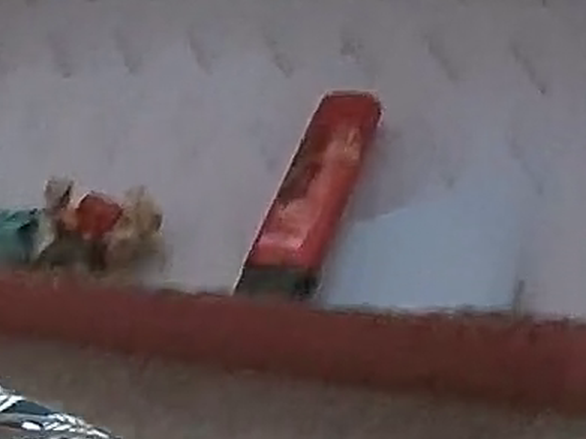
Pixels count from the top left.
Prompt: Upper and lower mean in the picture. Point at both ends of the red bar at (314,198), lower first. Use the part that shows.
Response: (267,307) and (359,89)

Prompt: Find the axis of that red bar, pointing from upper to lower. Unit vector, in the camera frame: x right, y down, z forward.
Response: [-0.32, 0.73, -0.60]

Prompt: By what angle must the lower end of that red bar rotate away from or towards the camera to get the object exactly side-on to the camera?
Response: Turn it away from the camera by 40 degrees

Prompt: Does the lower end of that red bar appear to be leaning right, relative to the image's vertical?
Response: No

